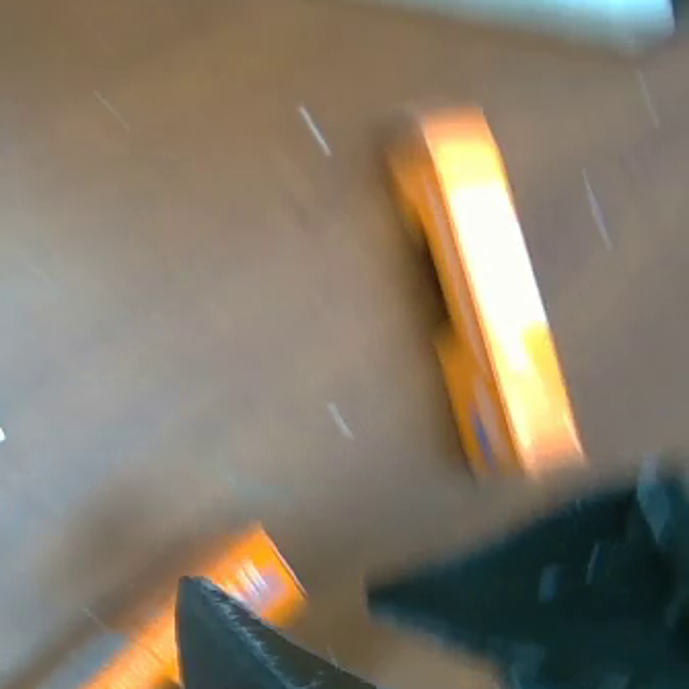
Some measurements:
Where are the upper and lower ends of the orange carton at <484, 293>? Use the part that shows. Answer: <439, 108> and <528, 475>
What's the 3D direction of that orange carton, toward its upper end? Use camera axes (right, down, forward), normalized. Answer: (-0.24, -0.97, 0.07)
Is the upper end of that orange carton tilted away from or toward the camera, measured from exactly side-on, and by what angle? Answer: away by 5 degrees
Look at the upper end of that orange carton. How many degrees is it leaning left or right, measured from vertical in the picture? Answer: left by 14 degrees
